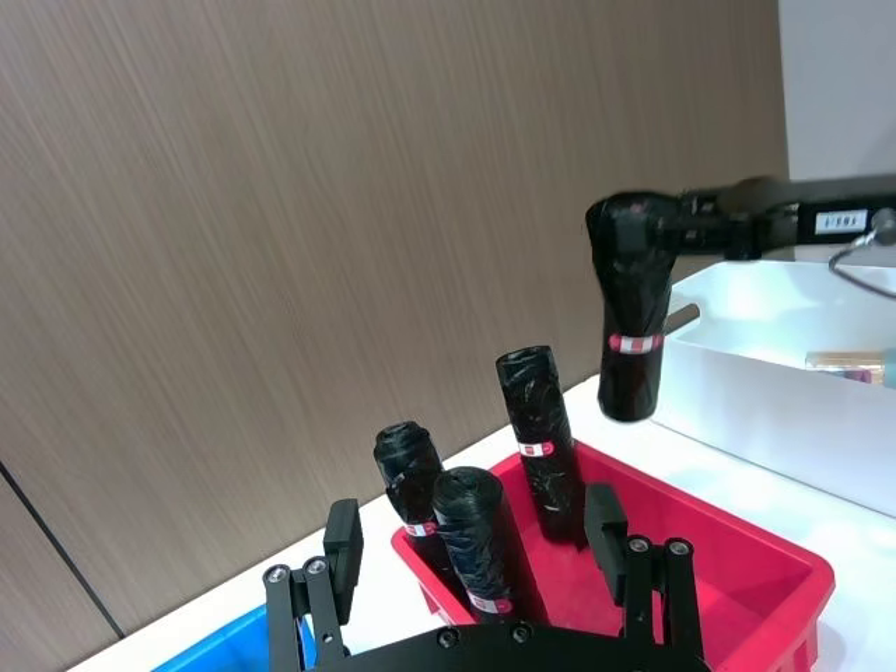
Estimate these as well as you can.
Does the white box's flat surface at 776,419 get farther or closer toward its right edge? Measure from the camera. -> closer
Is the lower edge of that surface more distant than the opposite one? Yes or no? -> yes
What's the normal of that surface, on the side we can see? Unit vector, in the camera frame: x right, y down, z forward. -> (-0.82, 0.48, -0.30)
